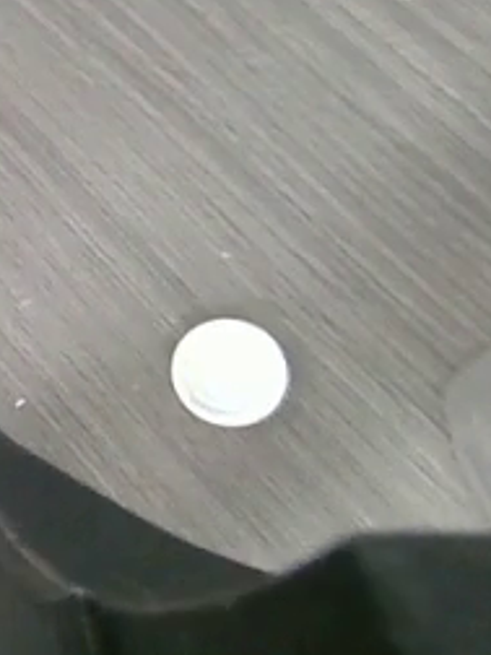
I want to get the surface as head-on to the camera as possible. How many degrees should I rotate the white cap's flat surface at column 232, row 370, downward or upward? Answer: turn it down by 3 degrees
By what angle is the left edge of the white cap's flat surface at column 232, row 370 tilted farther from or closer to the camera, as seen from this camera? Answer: 0 degrees
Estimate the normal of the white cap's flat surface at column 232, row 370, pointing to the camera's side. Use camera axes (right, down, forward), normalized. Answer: x=0.01, y=-0.10, z=-1.00
